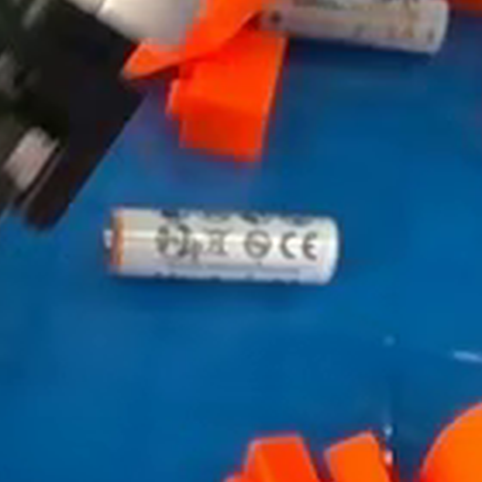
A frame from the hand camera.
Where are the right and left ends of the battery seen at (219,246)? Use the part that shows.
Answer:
(336,253) and (104,240)
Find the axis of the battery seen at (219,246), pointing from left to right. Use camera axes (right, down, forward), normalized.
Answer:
x=0.97, y=0.07, z=0.24
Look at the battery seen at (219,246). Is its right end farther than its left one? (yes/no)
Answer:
yes
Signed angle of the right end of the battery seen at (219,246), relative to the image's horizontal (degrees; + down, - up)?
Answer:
3
